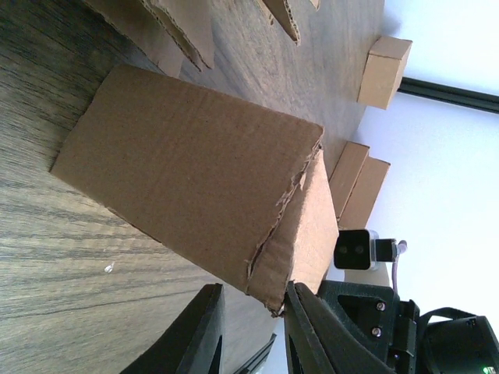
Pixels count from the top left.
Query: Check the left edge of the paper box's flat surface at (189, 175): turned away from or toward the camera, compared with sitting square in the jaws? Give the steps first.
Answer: Normal (right, down, forward): [-0.20, -0.22, -0.95]
Line between the fingertips: [1.00, -0.01, -0.02]
Result: Away
